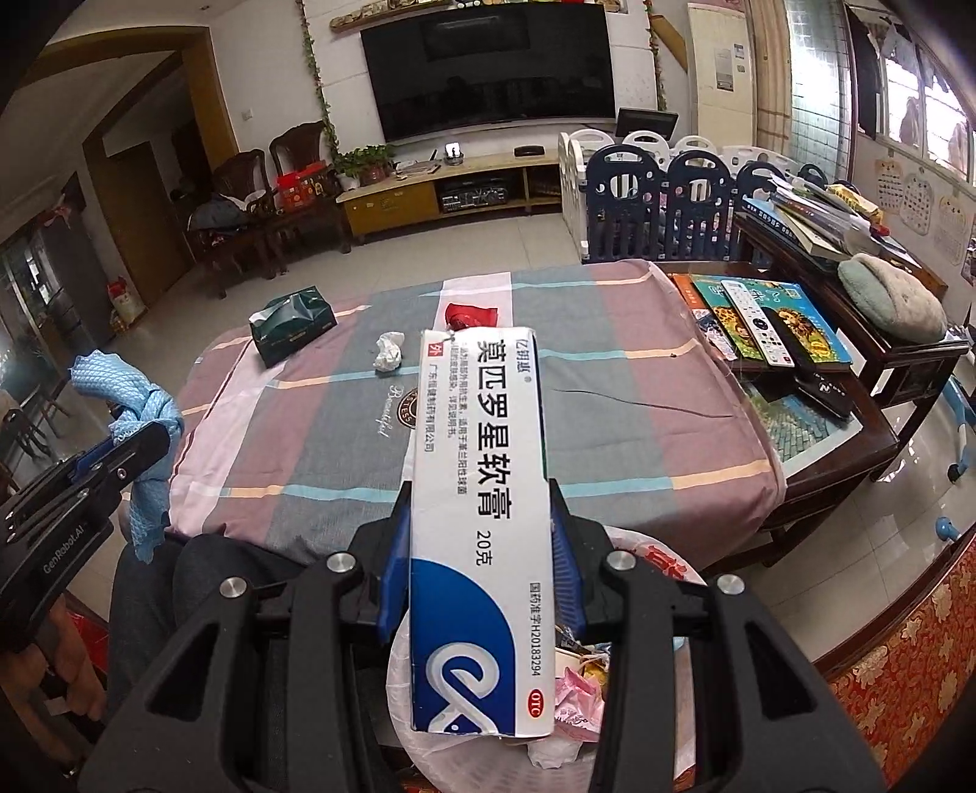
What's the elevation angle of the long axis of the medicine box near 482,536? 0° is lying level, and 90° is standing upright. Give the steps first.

Ends: upper 482,327; lower 483,740
Axis, lower to upper (right, down, forward): (-0.01, -0.89, 0.45)
Up: (-0.14, -0.70, -0.70)
Result: 18 deg

